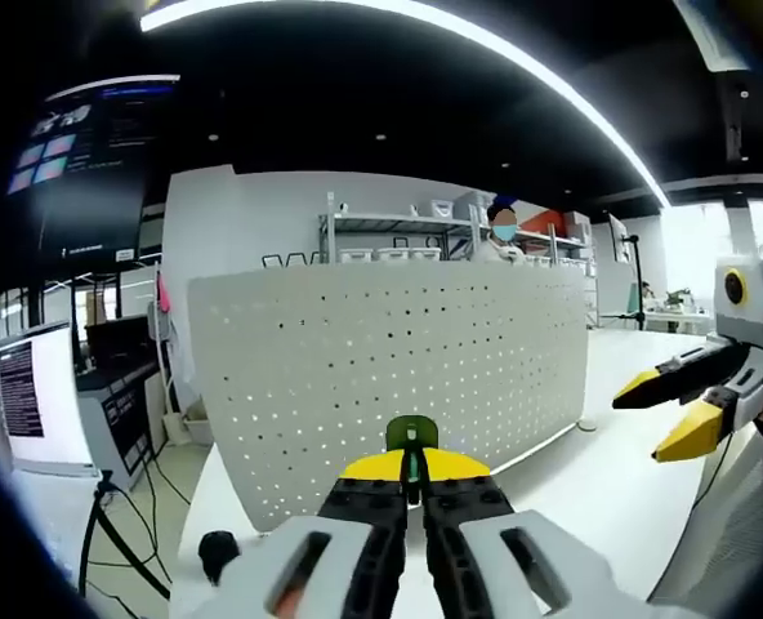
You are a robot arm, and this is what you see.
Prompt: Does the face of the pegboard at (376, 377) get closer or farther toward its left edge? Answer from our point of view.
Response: Closer.

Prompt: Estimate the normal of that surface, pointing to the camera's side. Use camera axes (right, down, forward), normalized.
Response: (0.31, 0.02, -0.95)

